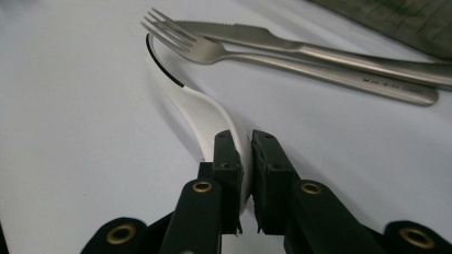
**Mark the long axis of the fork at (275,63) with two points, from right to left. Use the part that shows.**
(438,97) and (140,34)

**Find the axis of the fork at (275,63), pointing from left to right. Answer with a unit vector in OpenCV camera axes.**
(0.89, 0.30, -0.34)

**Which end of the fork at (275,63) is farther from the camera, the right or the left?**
left

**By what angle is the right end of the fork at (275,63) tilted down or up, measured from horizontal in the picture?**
12° down

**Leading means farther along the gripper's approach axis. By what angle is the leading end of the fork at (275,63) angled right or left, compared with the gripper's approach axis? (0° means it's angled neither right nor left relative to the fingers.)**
63° left

